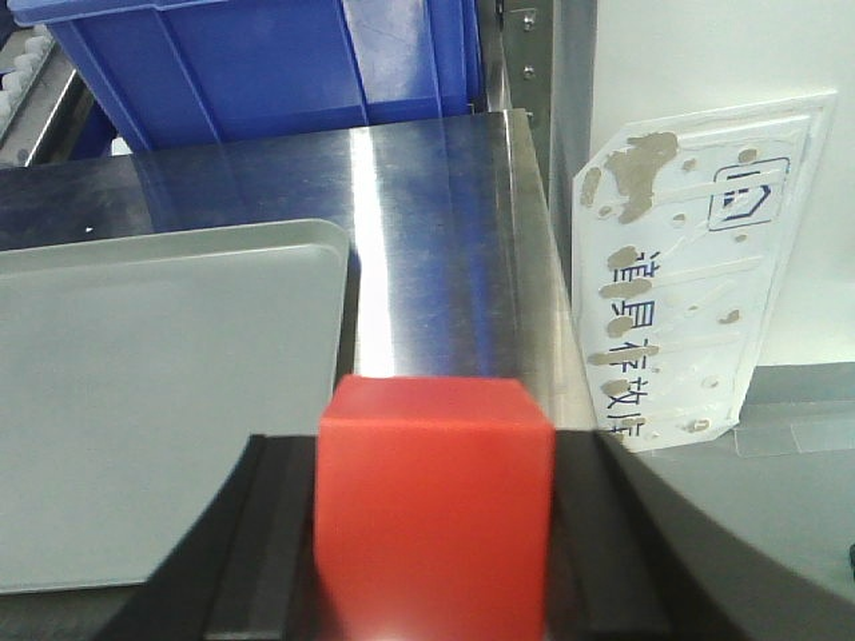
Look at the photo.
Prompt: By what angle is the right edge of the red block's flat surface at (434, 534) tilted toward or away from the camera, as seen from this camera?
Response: 4° away from the camera

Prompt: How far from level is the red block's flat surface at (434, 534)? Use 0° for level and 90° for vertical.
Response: 53°

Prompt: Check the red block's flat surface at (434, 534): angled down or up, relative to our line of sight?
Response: down

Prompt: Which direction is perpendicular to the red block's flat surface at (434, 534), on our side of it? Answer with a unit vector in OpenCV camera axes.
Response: x=0.05, y=0.15, z=-0.99

